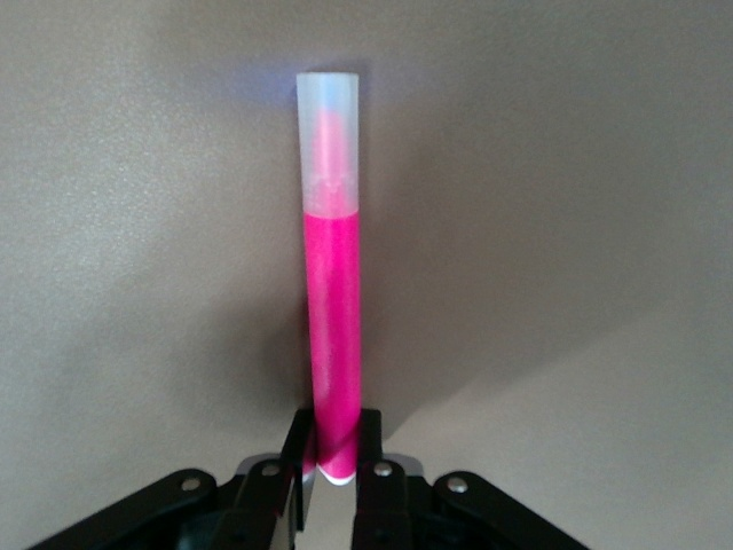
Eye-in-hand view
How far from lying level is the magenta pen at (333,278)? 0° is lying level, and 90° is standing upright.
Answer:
0 degrees.
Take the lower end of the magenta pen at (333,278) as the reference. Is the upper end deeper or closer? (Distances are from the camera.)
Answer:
Closer.
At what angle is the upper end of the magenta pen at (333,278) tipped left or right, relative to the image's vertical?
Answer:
Left by 2 degrees.
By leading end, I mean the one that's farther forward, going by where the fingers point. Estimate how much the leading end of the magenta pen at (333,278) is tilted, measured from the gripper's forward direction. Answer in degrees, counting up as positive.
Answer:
-75
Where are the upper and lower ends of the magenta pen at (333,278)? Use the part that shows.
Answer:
(327,73) and (339,484)
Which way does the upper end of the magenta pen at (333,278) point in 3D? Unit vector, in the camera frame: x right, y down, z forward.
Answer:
[0.00, -0.93, -0.37]
